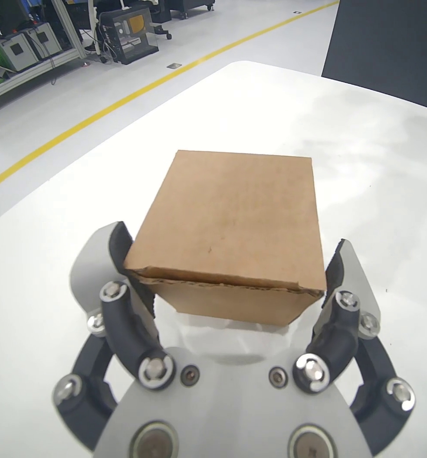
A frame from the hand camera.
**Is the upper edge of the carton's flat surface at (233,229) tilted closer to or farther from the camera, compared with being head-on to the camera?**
Farther.

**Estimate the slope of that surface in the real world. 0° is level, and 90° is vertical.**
2 deg.

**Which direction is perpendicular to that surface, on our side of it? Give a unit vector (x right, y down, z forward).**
[-0.15, -0.51, -0.85]

